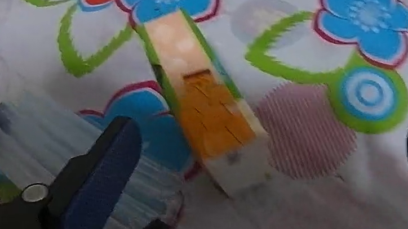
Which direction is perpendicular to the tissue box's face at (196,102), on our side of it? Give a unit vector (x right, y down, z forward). [-0.12, -0.48, -0.87]
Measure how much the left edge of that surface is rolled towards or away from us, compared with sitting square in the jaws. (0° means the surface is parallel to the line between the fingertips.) 2° towards
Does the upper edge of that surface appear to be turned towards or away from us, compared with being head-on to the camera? Away
